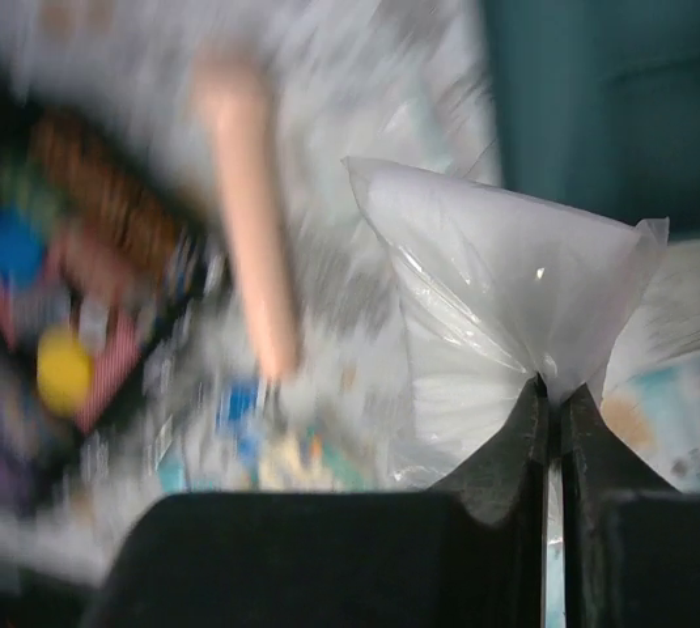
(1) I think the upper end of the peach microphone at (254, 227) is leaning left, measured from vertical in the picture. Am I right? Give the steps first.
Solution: Ends: upper (225, 56); lower (281, 380)
Result: Yes
